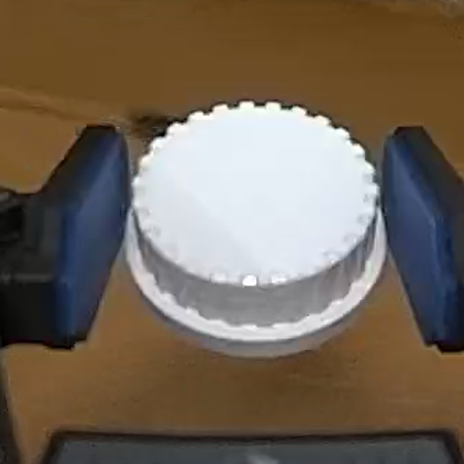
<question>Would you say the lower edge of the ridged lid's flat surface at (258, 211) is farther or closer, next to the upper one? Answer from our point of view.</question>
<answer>closer</answer>
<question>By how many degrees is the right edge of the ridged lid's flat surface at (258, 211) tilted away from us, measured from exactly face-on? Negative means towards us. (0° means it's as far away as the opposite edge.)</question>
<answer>-2</answer>
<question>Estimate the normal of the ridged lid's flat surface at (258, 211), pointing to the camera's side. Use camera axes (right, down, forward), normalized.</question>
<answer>(-0.04, -0.57, -0.82)</answer>
